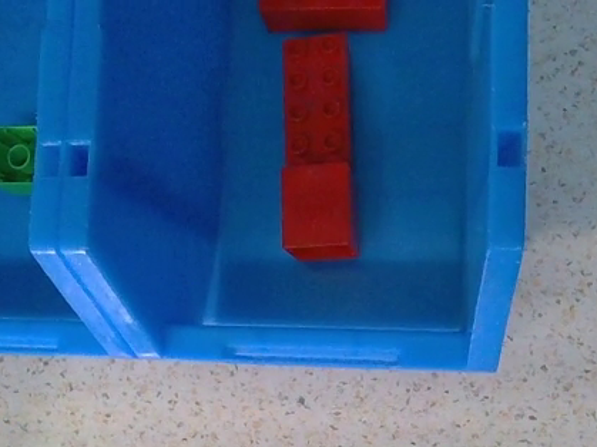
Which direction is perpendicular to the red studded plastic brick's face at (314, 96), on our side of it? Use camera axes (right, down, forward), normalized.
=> (-0.20, -0.28, -0.94)
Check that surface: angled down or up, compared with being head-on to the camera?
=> Up
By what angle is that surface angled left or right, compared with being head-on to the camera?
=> Left by 11°
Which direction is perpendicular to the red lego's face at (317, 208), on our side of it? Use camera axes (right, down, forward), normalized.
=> (-0.21, -0.25, -0.95)
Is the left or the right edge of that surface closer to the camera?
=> Right
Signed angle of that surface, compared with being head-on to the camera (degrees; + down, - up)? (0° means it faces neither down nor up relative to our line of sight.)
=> -16
